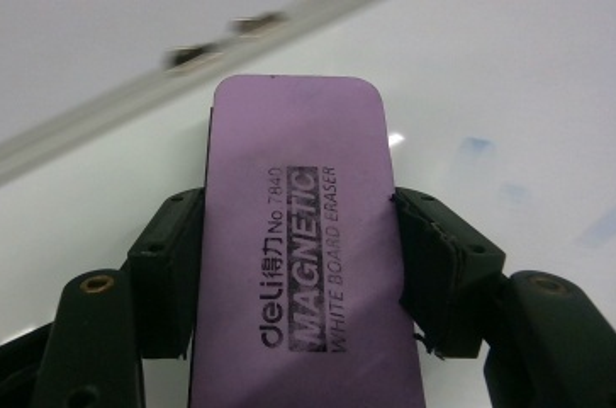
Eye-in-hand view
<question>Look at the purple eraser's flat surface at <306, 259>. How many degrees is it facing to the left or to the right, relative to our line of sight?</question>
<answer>8 degrees to the right</answer>
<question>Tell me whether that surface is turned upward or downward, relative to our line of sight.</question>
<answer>Upward</answer>
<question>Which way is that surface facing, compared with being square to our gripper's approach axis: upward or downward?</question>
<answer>Upward</answer>
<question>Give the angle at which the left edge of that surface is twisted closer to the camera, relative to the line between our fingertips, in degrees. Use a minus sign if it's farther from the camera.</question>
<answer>1</answer>
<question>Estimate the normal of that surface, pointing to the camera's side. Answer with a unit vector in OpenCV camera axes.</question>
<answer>(0.14, -0.37, -0.92)</answer>
